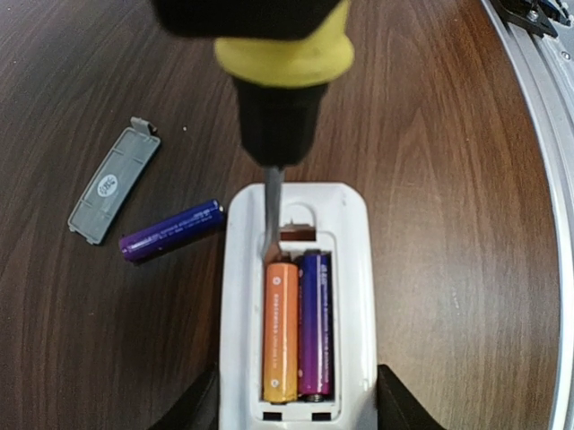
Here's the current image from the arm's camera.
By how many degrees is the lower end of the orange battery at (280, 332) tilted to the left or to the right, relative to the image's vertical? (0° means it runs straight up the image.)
To the left by 1 deg

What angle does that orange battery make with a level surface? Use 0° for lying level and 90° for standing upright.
6 deg

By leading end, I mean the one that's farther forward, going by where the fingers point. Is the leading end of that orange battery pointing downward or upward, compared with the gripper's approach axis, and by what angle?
Upward by 41 deg

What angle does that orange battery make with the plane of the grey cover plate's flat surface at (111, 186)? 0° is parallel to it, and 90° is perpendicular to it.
6 deg

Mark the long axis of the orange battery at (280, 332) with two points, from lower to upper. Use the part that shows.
(279, 402) and (282, 262)

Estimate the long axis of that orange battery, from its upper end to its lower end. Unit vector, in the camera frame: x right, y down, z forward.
(-0.02, 0.90, -0.44)

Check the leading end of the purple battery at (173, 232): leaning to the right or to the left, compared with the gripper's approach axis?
To the right

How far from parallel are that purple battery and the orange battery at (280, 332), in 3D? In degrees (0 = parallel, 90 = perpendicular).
65 deg

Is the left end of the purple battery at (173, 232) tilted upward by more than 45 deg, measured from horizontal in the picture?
No

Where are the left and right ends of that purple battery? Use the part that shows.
(123, 255) and (223, 211)

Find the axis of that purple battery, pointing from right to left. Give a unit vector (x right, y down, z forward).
(-0.91, 0.38, -0.14)

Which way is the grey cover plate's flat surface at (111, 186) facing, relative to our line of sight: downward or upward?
Upward

